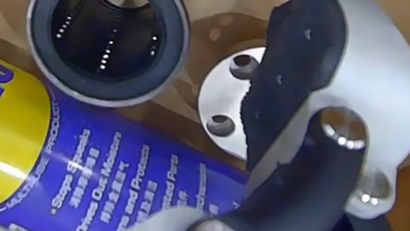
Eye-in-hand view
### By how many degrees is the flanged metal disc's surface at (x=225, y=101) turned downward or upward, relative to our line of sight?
30° down

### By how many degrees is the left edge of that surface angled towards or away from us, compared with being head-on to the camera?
1° away

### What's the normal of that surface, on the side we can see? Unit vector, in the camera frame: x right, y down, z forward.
[-0.07, 0.52, -0.85]

